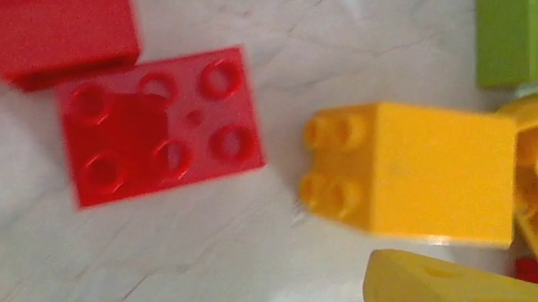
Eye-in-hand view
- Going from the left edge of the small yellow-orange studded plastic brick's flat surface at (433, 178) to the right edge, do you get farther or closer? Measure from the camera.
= Farther.
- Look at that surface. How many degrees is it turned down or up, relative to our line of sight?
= 5° down.
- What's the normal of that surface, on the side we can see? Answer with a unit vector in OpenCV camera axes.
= [0.36, 0.03, -0.93]
